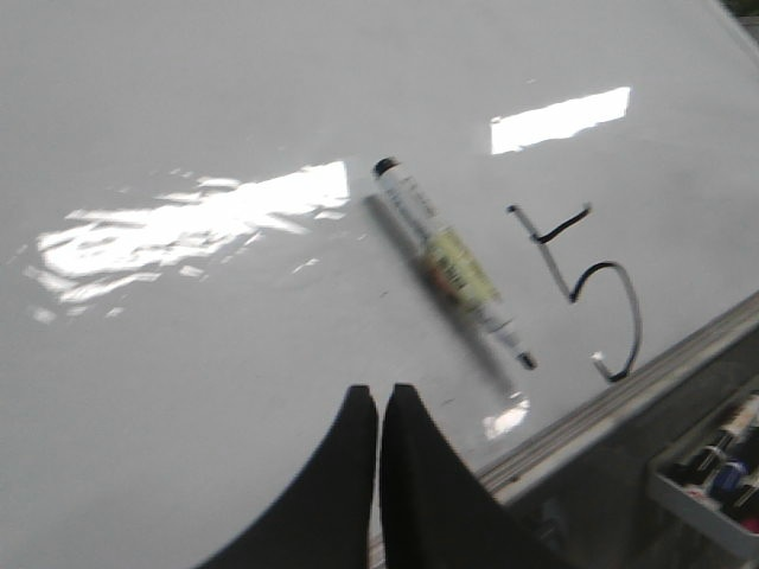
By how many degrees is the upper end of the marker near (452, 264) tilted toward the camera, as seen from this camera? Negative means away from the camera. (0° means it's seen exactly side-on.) -4
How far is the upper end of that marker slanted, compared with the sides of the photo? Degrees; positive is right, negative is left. -36
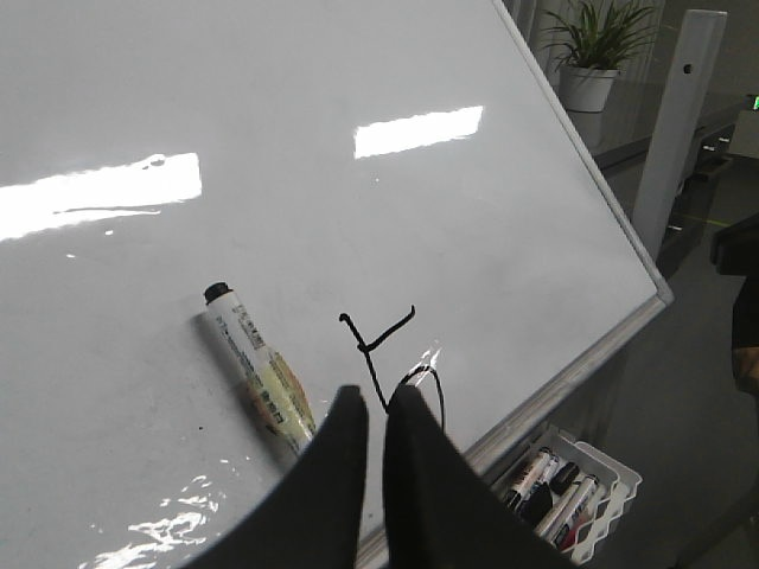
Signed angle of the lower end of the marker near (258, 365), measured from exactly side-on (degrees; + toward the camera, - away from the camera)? -2
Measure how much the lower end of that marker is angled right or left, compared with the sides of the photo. right by 30 deg
